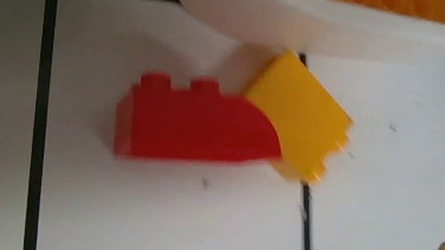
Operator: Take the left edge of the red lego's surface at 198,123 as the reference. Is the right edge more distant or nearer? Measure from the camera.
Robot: More distant.
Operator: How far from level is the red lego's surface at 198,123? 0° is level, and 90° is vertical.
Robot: 5°.
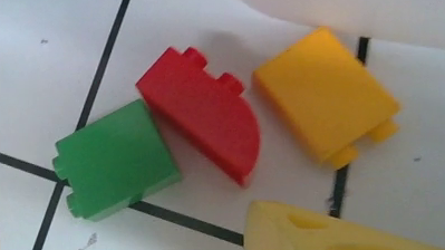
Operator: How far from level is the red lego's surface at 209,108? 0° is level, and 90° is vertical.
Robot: 1°.
